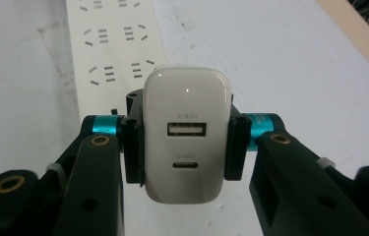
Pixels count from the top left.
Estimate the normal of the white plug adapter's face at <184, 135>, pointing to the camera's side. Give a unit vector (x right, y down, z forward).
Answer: [0.09, 0.22, -0.97]
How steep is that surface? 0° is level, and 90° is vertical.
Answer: 32°.
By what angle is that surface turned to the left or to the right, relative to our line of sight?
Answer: 5° right.
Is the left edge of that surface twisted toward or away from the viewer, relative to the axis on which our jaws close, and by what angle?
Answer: 2° away.
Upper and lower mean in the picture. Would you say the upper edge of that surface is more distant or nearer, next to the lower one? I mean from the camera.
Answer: Nearer.
